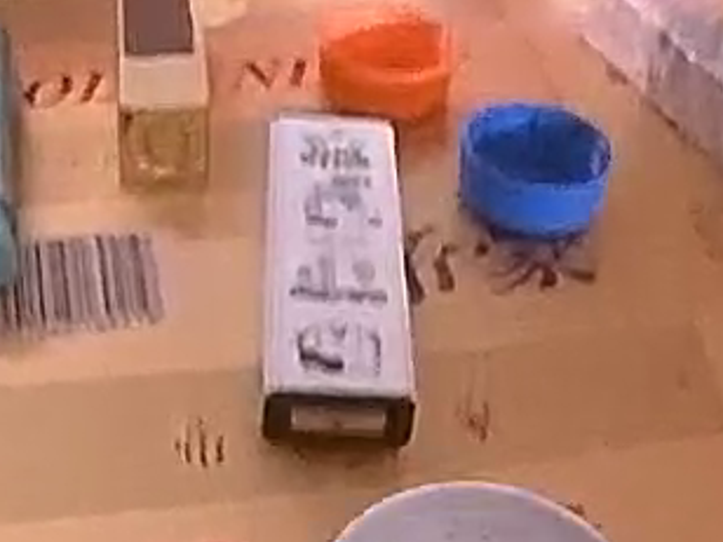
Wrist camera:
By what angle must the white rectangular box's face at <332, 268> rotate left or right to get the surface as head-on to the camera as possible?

turn it left by 8 degrees

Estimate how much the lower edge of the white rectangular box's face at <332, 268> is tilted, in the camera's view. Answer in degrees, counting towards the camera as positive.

49

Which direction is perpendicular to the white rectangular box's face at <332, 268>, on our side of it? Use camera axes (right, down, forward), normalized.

(0.11, -0.75, -0.66)

